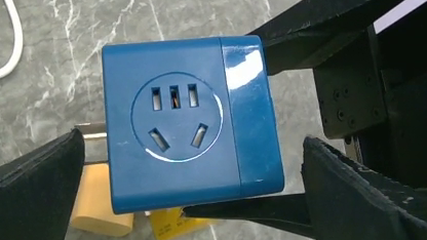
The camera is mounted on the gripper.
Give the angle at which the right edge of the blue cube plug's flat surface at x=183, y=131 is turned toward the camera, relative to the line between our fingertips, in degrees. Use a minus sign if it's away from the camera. -6
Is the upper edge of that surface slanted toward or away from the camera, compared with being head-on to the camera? Away from the camera.
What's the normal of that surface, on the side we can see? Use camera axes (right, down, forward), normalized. [0.11, -0.21, -0.97]
